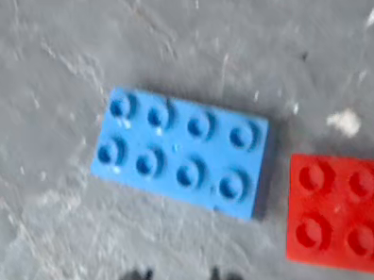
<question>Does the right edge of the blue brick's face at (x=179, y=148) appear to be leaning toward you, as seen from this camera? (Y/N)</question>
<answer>Y</answer>
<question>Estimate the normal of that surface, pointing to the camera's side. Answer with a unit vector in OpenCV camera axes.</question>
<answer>x=-0.31, y=-0.15, z=-0.94</answer>
